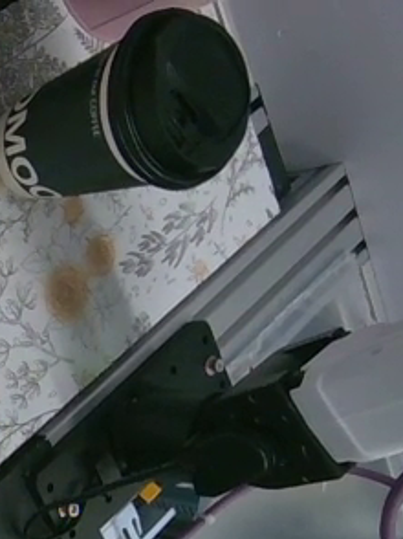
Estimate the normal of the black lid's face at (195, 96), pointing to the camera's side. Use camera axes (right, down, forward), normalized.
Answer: x=0.76, y=-0.12, z=-0.64
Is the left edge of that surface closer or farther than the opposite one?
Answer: Closer
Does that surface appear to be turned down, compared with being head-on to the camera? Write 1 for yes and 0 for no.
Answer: 0
